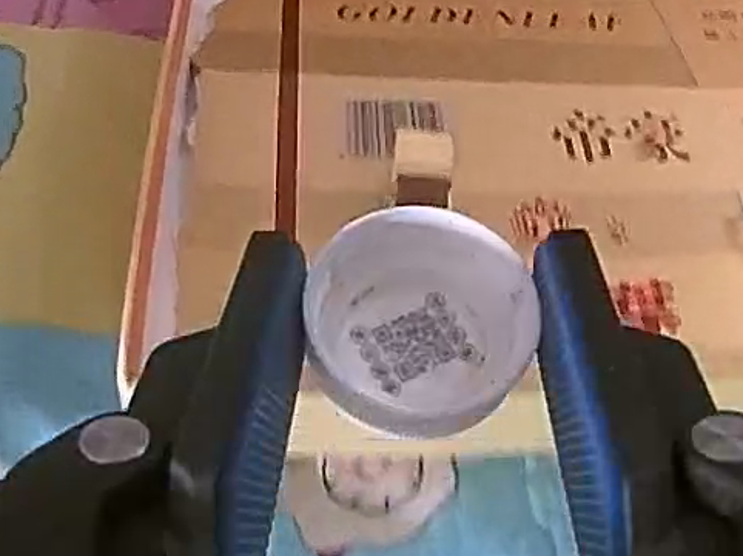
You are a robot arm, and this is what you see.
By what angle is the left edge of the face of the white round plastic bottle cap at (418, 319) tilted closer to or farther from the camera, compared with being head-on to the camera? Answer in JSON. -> {"direction": "none", "degrees": 0}
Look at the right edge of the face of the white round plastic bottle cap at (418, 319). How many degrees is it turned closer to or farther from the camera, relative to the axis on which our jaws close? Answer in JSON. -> {"direction": "none", "degrees": 0}
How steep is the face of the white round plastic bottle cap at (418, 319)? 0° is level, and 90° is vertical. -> 25 deg
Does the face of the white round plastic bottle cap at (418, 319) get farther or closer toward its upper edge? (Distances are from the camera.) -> farther
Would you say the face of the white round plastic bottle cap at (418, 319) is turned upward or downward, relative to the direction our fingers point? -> up
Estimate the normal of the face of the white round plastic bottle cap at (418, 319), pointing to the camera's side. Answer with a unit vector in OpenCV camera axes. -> (-0.04, -0.22, -0.97)
